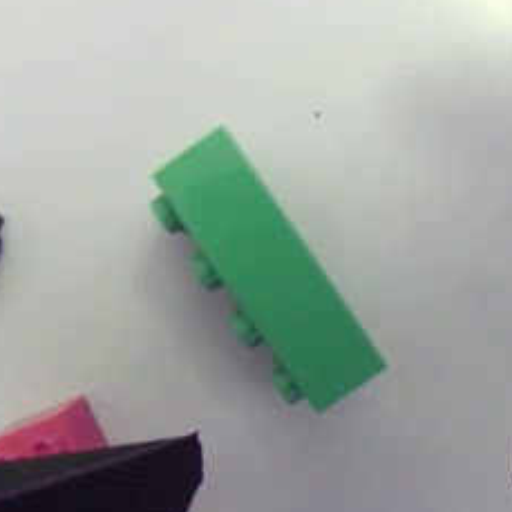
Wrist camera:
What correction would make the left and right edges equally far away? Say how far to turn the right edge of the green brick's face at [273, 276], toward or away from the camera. Turn it 1 degree away from the camera.
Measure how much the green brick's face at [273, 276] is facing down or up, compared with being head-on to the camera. 3 degrees down.
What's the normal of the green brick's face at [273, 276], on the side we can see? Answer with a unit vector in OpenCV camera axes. [-0.06, 0.02, -1.00]
